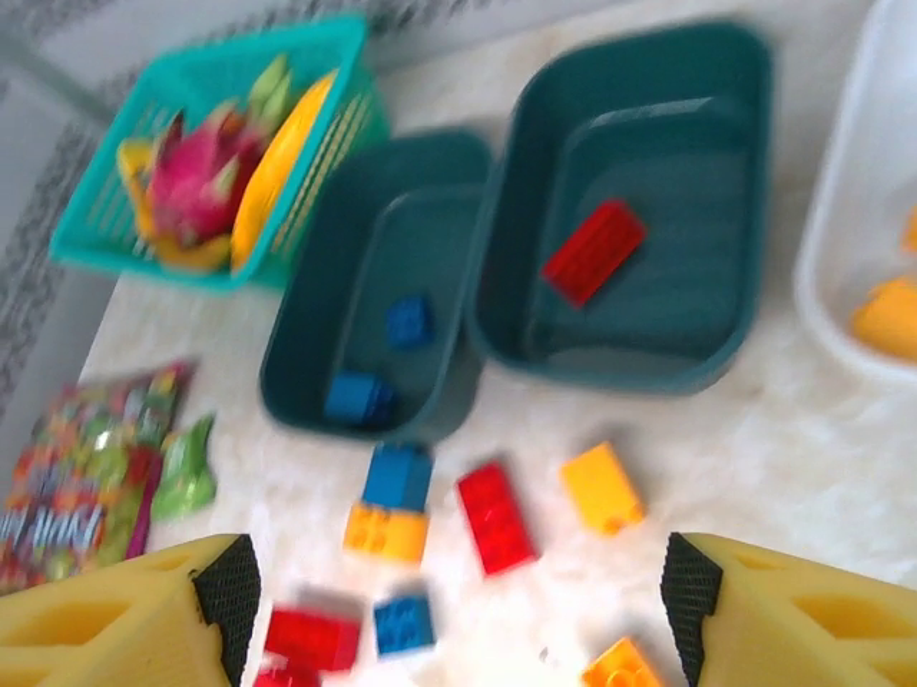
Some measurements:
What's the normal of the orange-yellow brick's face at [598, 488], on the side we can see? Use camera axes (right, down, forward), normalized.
[-0.46, -0.37, -0.81]
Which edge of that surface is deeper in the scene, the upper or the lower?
upper
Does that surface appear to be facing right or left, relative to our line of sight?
left
